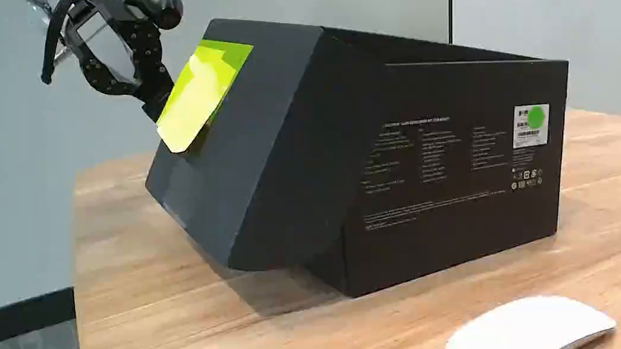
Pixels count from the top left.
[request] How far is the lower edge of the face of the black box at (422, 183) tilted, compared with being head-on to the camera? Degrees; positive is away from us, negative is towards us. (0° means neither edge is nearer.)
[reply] 14
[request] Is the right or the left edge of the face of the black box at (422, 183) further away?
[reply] Right.
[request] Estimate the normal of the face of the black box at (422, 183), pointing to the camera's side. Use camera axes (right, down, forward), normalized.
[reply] x=0.41, y=0.18, z=-0.90
